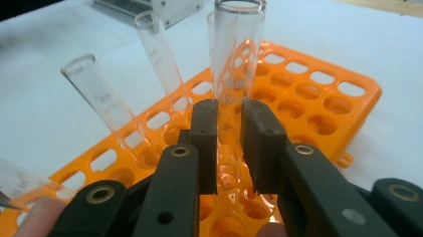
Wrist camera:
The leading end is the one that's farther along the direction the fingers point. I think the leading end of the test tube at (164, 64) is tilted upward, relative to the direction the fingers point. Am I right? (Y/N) N
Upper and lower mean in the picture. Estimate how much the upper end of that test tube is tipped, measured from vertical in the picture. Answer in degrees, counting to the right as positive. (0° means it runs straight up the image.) -22
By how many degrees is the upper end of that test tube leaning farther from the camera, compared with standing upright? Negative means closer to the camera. -4
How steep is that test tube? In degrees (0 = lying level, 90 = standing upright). 85 degrees
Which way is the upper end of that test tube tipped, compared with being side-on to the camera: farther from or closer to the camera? Closer to the camera
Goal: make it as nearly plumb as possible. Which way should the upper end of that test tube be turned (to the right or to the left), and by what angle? Turn it to the right by 4 degrees
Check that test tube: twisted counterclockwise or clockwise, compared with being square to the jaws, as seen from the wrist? Counterclockwise
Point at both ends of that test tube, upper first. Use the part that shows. (143, 11) and (183, 110)
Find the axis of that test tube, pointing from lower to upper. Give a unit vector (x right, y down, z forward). [-0.15, -0.59, -0.80]
